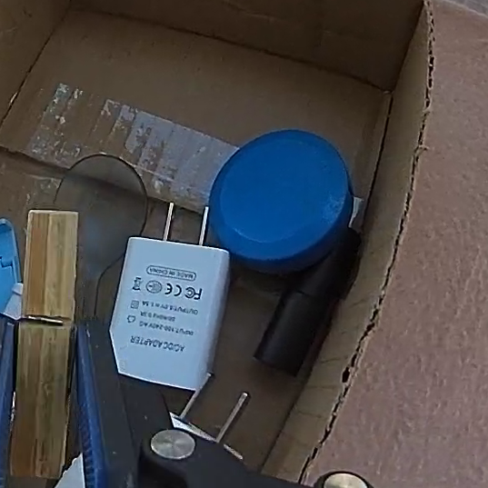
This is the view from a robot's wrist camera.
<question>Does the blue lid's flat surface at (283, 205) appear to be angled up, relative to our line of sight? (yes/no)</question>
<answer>Yes</answer>
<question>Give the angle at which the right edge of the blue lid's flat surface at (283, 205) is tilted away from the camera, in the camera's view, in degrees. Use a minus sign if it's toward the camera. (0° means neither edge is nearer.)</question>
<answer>-17</answer>
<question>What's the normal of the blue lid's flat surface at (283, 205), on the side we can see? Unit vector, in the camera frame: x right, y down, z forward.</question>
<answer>x=-0.32, y=-0.39, z=-0.86</answer>
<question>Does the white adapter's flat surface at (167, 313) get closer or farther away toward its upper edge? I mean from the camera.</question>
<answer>Farther away</answer>
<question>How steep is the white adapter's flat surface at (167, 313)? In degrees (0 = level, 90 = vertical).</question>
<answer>2 degrees</answer>
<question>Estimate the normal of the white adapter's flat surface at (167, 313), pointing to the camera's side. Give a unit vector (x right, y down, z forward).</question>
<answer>x=-0.04, y=-0.26, z=-0.96</answer>
